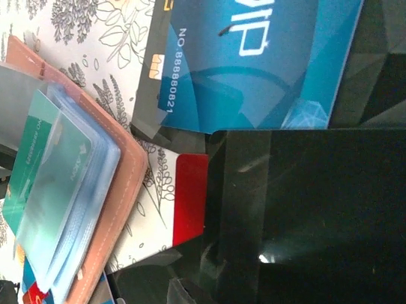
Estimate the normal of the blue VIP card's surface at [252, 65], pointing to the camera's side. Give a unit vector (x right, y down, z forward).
x=-0.62, y=-0.02, z=-0.78
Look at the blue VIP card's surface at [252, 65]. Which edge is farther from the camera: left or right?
Left
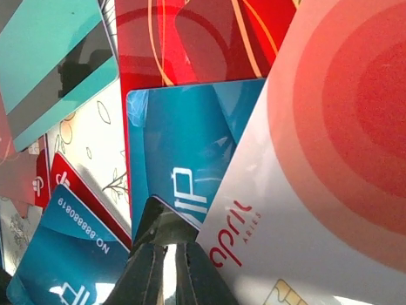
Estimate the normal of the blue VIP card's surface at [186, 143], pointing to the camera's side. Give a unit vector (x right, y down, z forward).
x=-0.68, y=0.10, z=-0.73
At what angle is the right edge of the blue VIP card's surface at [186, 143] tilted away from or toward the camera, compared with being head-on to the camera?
45° toward
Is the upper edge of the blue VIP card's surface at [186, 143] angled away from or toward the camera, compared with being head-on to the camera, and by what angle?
7° toward
